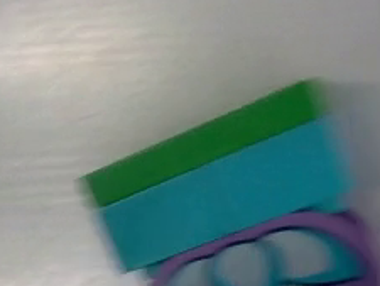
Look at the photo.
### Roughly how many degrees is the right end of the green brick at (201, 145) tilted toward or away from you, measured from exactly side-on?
7 degrees toward.

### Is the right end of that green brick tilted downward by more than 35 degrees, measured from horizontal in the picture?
No.

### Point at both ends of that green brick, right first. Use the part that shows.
(321, 96) and (89, 192)

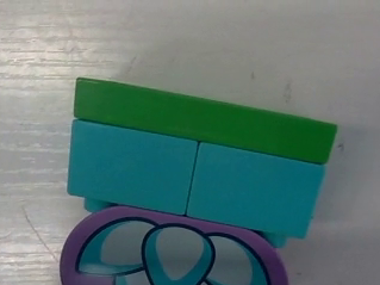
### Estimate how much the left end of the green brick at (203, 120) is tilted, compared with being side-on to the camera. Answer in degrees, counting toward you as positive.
-1

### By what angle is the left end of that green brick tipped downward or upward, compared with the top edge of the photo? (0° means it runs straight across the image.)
11 degrees up.

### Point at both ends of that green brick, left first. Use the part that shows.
(75, 96) and (332, 146)

